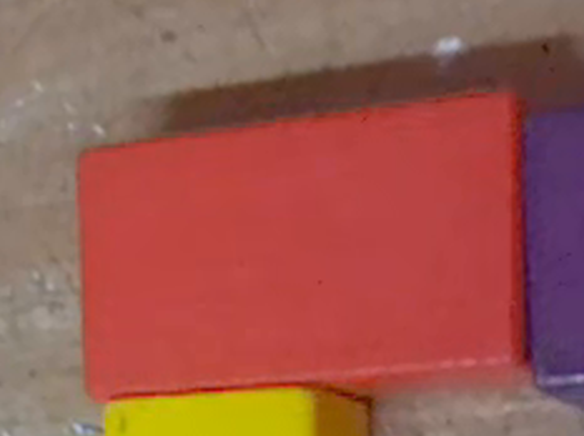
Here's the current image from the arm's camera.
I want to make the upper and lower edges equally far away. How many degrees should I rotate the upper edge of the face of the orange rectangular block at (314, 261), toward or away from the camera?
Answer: Turn it 12 degrees toward the camera.
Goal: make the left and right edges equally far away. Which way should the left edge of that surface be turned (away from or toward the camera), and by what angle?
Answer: Turn it 31 degrees toward the camera.
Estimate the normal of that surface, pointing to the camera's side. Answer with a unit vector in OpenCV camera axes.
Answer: [-0.51, -0.20, -0.83]
